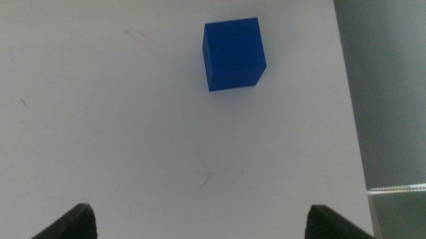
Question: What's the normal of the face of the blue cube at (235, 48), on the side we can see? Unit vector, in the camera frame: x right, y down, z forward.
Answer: (0.05, -0.26, -0.96)

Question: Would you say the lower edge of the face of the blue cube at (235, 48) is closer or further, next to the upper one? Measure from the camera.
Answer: Closer.

